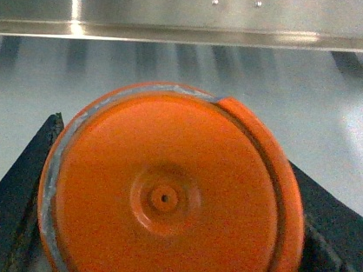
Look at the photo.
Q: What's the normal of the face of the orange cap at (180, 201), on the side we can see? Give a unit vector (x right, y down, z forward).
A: [0.20, -0.04, -0.98]
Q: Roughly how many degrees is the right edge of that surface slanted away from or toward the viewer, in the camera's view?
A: Away from the viewer by 11°.
